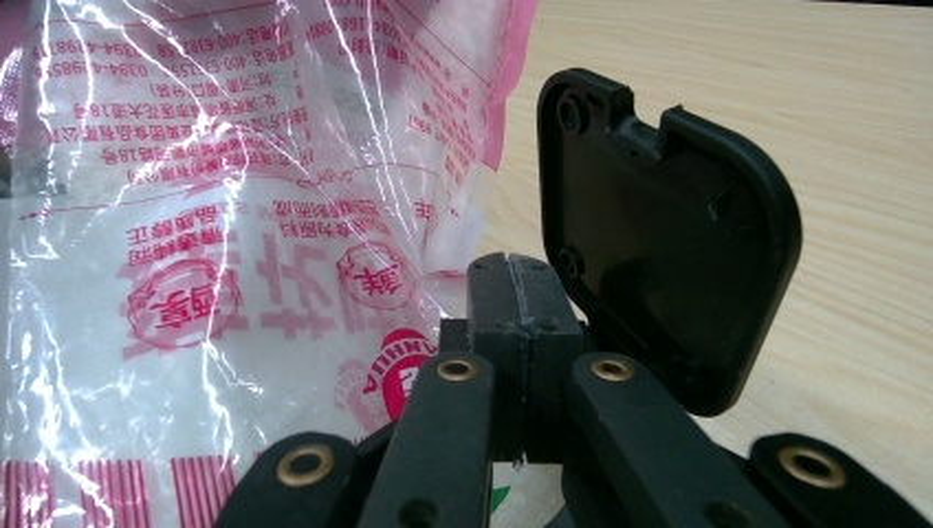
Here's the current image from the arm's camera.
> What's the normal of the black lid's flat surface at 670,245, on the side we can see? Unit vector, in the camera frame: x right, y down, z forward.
x=-0.89, y=0.39, z=-0.24
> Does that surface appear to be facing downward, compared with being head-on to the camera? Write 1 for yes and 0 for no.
1
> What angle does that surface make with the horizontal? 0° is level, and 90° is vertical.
82°.
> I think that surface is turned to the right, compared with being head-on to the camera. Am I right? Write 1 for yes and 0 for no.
0
